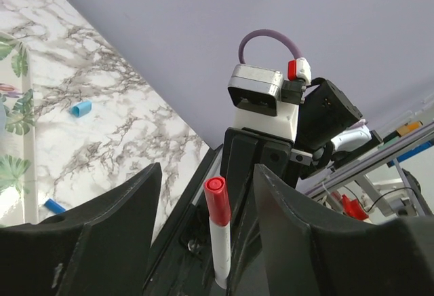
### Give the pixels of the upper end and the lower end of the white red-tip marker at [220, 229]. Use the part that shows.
[217, 177] and [223, 288]

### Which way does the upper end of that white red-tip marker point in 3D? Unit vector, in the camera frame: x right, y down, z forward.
(-0.04, -0.75, -0.66)

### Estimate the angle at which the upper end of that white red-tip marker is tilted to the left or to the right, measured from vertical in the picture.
3° left

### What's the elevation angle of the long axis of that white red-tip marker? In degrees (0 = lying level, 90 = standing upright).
44°

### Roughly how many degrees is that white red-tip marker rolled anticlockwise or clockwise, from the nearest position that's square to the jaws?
2° anticlockwise

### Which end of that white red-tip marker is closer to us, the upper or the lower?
upper

